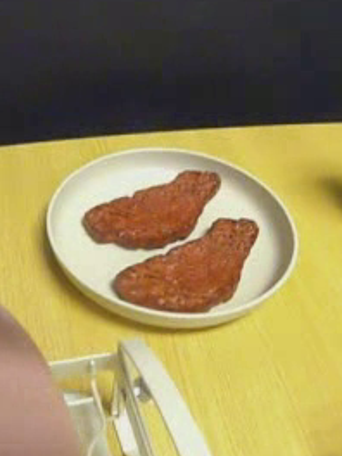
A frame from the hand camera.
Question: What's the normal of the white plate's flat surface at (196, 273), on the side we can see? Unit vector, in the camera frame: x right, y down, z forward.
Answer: [0.09, -0.68, -0.73]

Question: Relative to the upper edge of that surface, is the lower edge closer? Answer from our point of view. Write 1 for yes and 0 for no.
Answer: 1

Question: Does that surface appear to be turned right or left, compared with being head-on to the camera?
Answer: right

